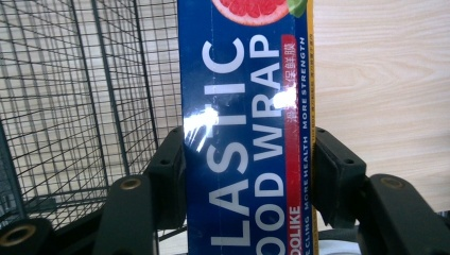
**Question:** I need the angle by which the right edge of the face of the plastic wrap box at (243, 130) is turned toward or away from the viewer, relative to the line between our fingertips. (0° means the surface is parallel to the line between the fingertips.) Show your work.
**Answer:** Normal (right, down, forward): (-0.05, 0.06, -1.00)
Line between the fingertips: (1.00, 0.00, 0.00)
Result: toward by 3°

